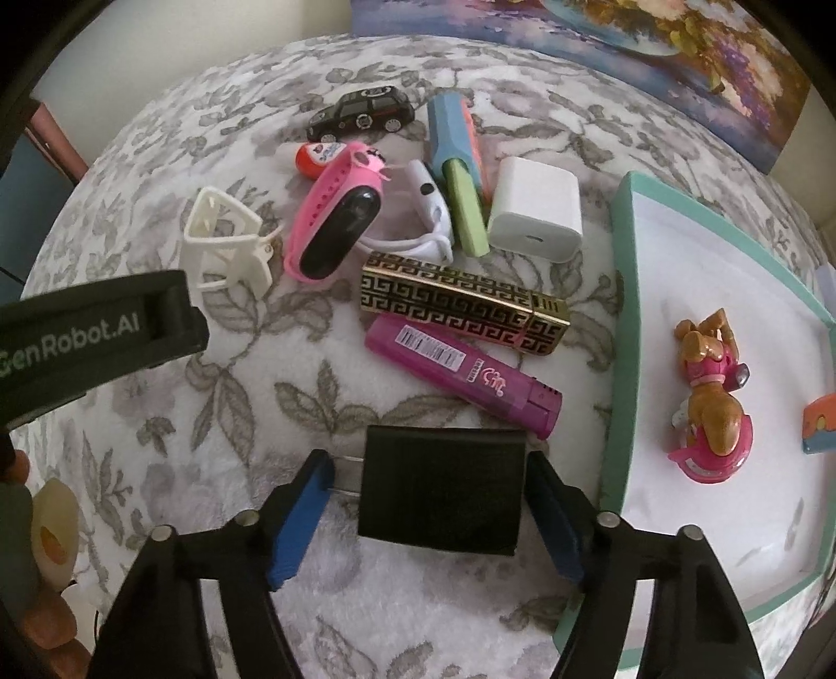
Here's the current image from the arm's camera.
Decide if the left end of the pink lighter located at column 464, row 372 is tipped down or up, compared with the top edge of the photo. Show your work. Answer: Ends: left column 370, row 324; right column 558, row 421
Result: Up.
